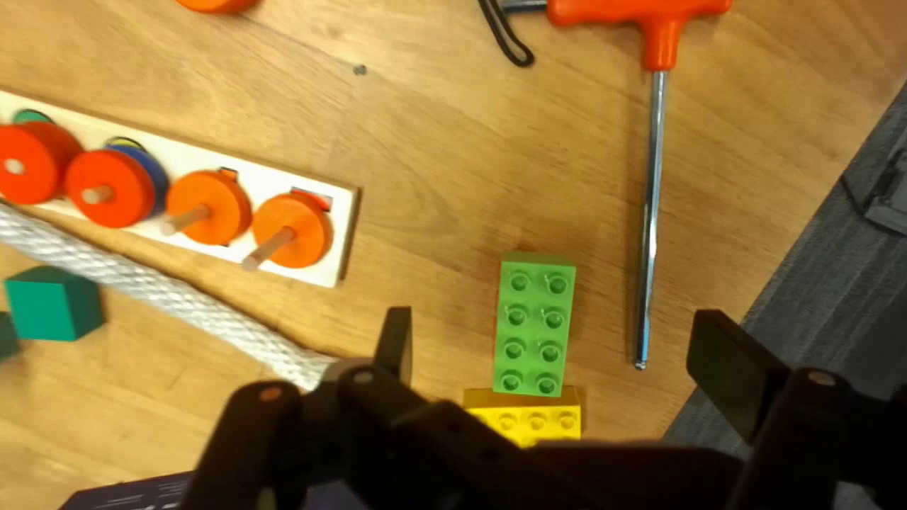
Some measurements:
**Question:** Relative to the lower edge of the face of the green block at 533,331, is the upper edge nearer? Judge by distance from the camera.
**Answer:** yes

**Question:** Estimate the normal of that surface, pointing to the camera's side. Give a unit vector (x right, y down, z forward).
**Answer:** x=-0.17, y=0.17, z=-0.97

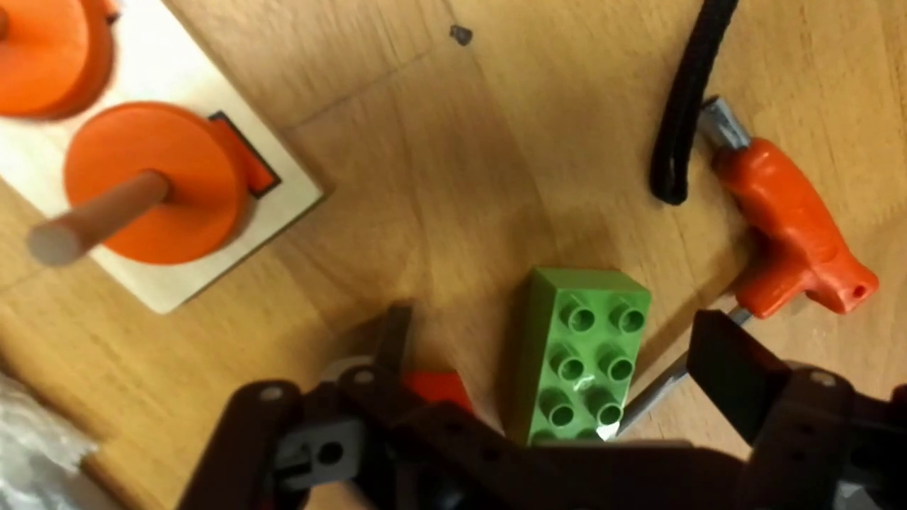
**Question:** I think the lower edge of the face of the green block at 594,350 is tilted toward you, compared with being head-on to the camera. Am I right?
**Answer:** no

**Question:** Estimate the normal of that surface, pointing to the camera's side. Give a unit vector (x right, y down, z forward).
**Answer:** x=0.17, y=0.28, z=-0.94

